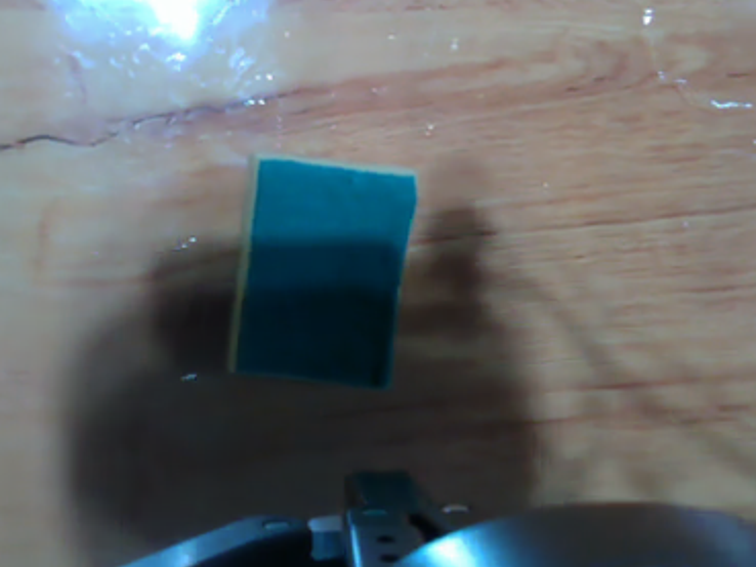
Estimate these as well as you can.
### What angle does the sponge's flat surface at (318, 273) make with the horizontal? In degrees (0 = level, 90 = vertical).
2 degrees

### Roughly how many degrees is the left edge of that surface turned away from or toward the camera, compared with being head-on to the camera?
toward by 7 degrees

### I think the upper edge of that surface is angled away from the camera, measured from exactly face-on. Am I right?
no

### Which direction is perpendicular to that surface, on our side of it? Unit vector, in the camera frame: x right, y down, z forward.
[0.19, 0.21, -0.96]

